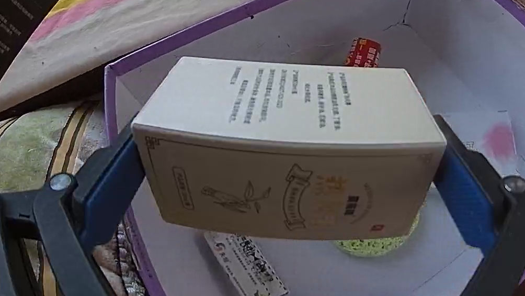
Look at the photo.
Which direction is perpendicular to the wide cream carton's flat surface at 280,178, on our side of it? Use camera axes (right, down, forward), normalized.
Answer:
[-0.12, 0.65, -0.75]
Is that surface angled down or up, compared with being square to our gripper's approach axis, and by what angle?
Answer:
3° down
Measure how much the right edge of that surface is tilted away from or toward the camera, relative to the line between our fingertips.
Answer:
3° toward the camera
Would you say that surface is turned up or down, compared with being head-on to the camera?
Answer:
Down
